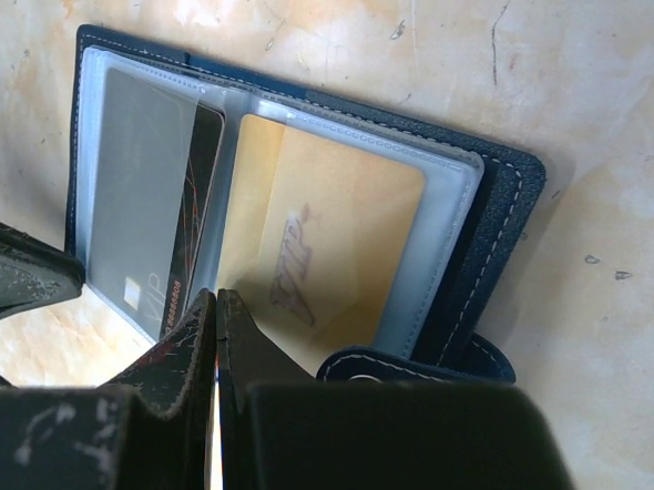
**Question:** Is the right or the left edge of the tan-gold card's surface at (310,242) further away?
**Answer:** the left edge

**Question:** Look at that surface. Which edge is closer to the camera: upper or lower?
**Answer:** the upper edge

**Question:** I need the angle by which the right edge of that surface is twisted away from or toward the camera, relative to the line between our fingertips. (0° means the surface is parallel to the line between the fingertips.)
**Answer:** toward the camera by 39°

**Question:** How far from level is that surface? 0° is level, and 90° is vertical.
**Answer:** 1°

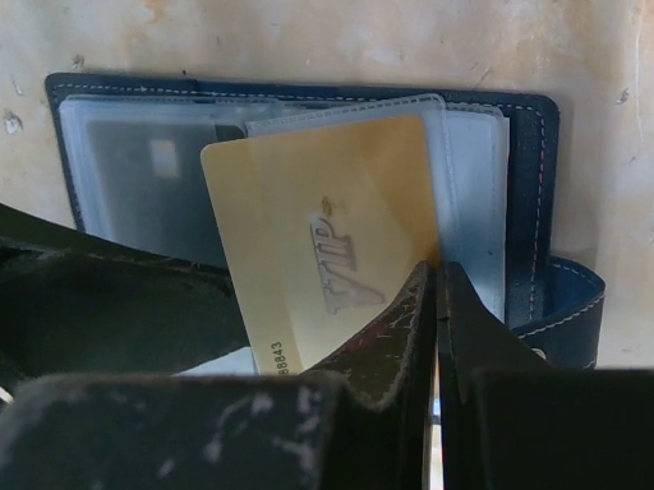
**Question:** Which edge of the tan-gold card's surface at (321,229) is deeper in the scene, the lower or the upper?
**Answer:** the lower edge

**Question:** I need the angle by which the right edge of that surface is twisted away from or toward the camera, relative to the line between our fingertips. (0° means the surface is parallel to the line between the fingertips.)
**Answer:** 0°

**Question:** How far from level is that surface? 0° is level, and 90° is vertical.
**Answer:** 18°

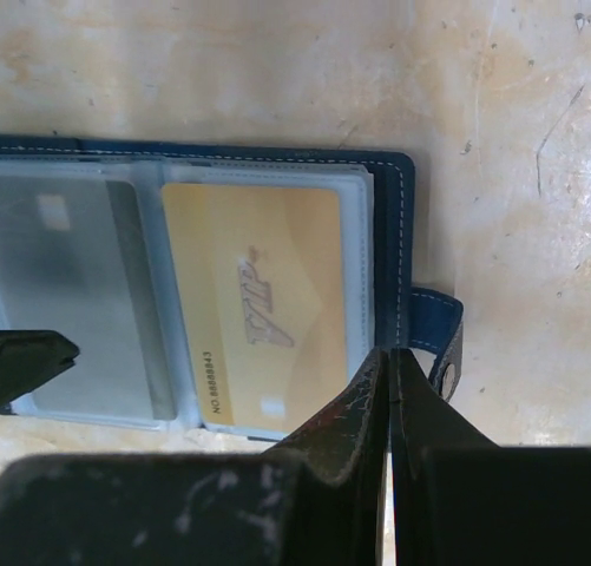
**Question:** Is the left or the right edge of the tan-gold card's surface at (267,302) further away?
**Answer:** the left edge

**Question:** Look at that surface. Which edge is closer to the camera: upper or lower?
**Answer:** the upper edge

